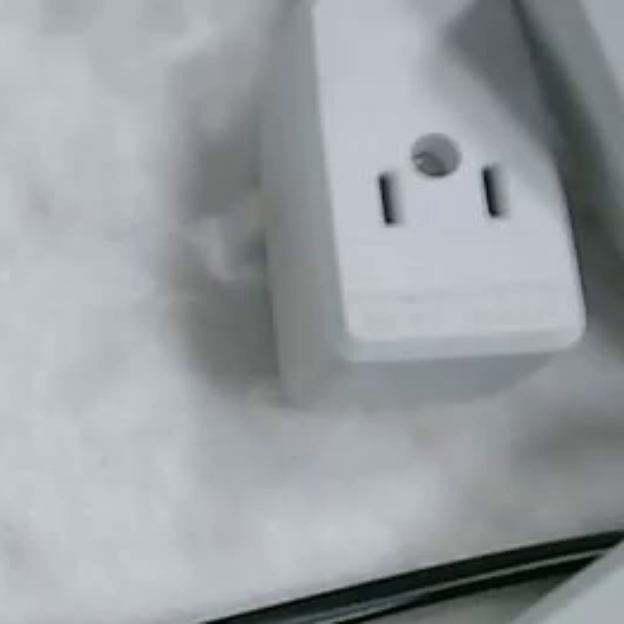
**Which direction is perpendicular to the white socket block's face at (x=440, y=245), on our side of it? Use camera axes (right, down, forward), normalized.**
(0.30, -0.36, -0.88)

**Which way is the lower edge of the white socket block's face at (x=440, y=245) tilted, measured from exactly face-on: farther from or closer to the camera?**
Closer to the camera.

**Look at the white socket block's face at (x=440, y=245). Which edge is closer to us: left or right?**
The left edge.

